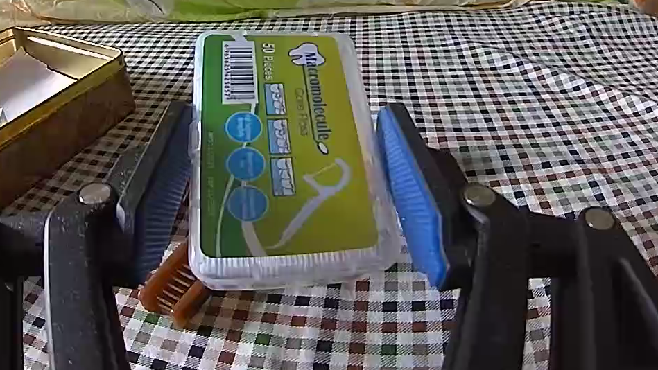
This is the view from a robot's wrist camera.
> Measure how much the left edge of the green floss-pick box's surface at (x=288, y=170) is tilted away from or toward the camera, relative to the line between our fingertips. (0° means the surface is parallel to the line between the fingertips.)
2° toward
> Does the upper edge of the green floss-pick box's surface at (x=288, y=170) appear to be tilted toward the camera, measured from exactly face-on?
no
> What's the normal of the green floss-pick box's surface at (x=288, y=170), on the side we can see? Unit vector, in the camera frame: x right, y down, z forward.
x=0.13, y=-0.34, z=-0.93
